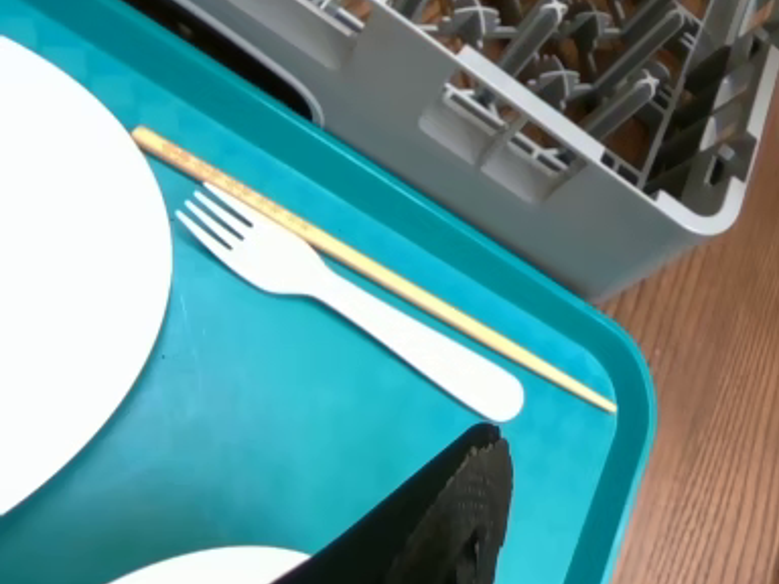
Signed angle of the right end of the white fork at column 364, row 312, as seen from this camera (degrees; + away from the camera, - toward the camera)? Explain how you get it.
Ends: right column 520, row 408; left column 184, row 201
Axis, left to right (right, down, forward): (0.82, 0.56, 0.08)
Result: 4
